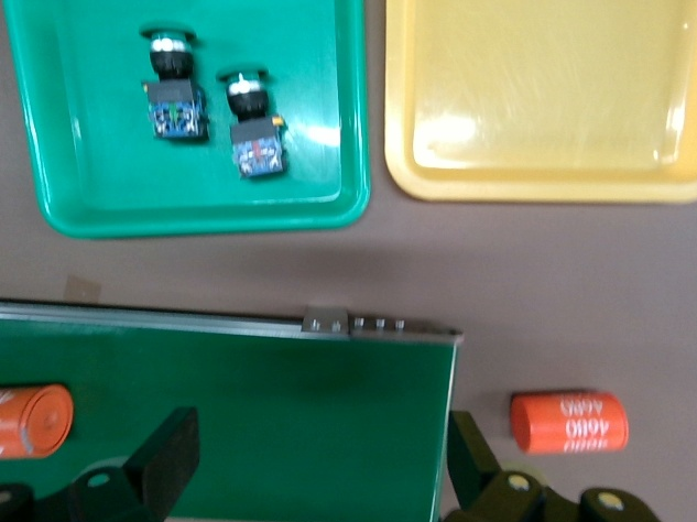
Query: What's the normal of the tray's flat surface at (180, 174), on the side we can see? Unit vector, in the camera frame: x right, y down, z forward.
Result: (-0.01, 0.16, -0.99)
